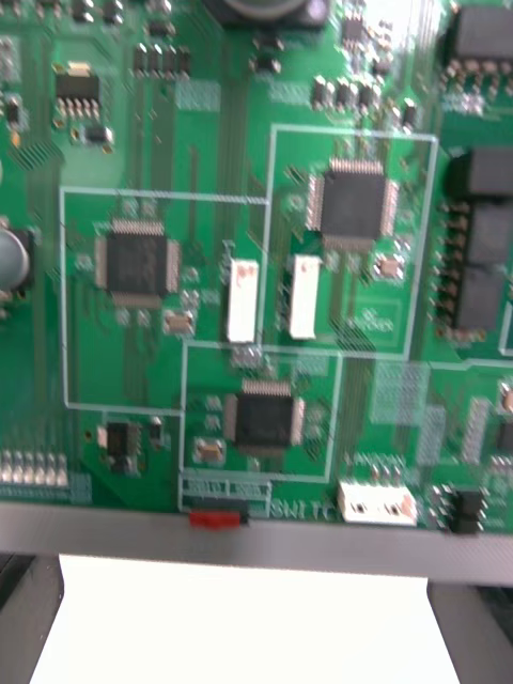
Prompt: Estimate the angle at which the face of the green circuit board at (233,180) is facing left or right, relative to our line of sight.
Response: 3° left

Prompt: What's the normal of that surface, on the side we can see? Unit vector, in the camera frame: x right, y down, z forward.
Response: x=-0.01, y=0.20, z=-0.98

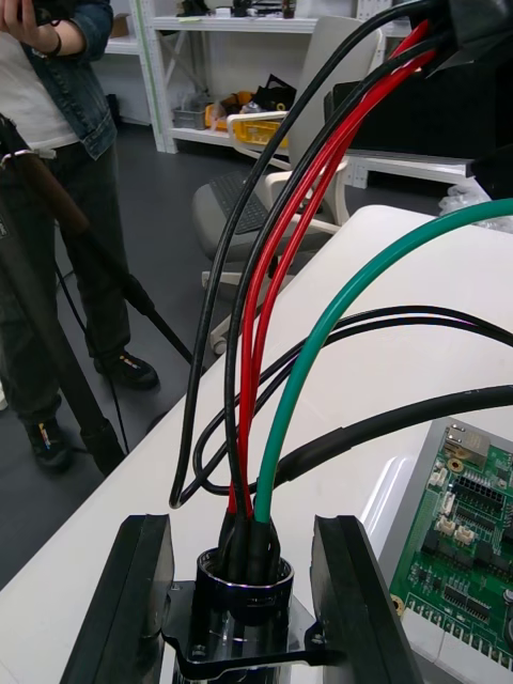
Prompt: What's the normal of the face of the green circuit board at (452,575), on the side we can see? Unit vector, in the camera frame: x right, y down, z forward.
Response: x=-0.06, y=-0.76, z=-0.65

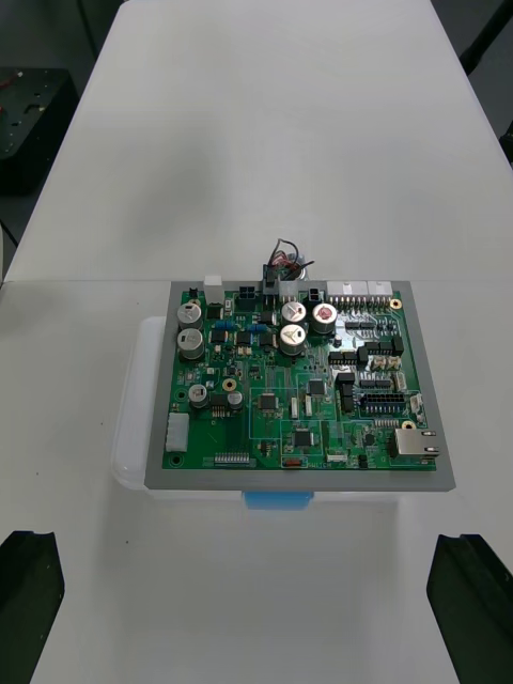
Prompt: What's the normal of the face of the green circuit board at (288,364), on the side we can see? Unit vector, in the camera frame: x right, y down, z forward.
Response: x=-0.02, y=-0.50, z=-0.87

